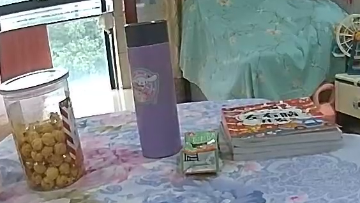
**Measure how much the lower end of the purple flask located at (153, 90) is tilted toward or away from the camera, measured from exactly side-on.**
11 degrees away.

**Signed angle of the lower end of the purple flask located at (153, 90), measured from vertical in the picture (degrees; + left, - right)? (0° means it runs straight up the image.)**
-8

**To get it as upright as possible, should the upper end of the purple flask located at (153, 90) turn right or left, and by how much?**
0 degrees.

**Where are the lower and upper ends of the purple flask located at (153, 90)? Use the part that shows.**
(163, 158) and (145, 21)

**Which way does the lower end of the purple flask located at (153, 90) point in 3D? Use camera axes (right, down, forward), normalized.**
(0.12, 0.97, 0.22)

